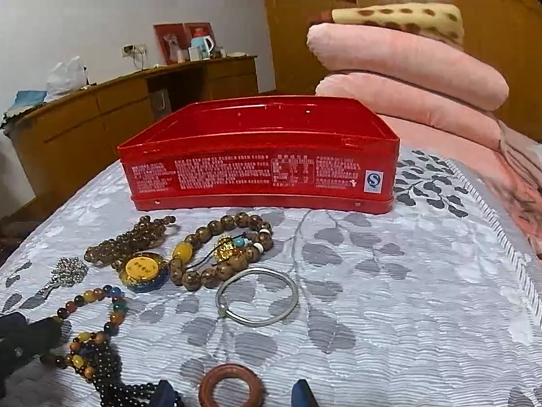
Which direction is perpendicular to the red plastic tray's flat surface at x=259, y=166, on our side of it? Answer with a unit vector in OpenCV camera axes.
x=-0.10, y=0.47, z=-0.88
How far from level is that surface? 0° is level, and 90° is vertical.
90°
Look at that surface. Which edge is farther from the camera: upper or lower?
The lower edge
